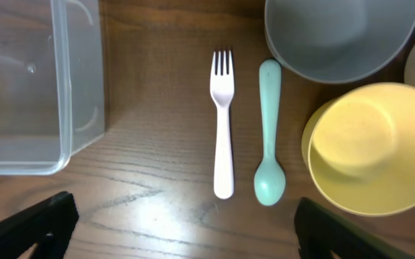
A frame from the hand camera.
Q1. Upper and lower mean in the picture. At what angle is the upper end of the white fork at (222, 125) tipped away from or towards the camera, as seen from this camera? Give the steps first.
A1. Ends: upper (220, 51); lower (224, 198)
Axis, lower to upper (right, down, forward): [-0.03, -0.99, -0.12]
Result: towards the camera by 7°

